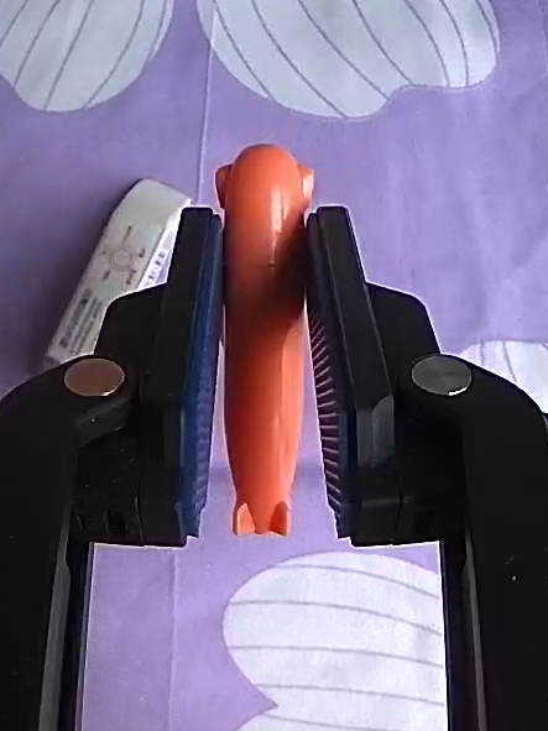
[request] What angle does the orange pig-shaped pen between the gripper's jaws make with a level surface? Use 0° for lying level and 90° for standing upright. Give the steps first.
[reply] Ends: lower (268, 535); upper (261, 145)
Axis, upper to lower (right, down, forward): [0.02, 0.96, 0.29]
Up: [-0.13, -0.01, -0.99]
Result: 17 degrees
